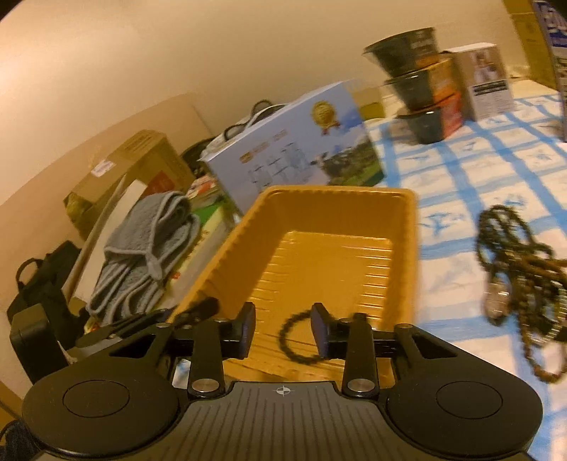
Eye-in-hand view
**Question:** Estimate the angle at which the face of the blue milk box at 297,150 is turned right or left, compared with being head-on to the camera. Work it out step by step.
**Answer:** Normal (right, down, forward): [0.38, 0.24, -0.90]
Result: 25 degrees right

